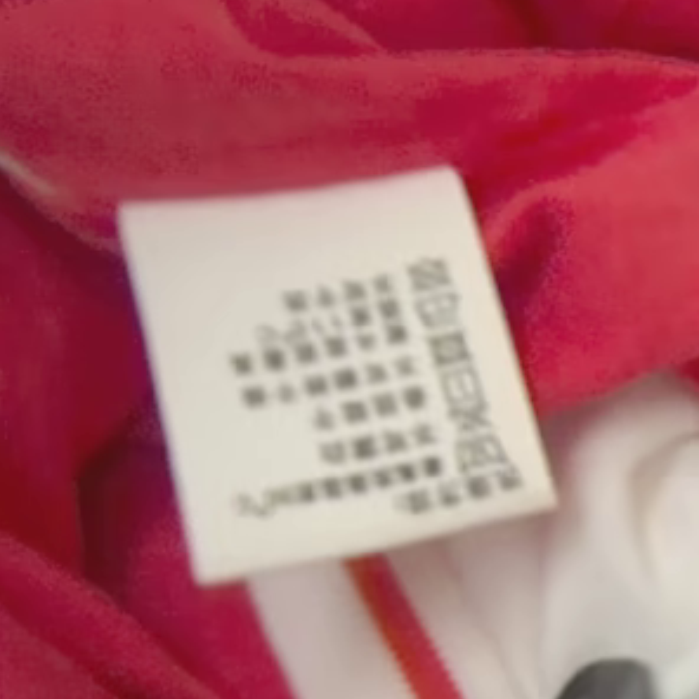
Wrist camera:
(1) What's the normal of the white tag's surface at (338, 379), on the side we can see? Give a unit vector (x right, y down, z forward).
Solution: x=-0.19, y=-0.53, z=-0.83
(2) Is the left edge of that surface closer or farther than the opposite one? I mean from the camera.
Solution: Farther.
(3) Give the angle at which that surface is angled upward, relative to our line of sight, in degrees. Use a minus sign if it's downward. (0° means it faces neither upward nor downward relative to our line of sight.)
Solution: 31
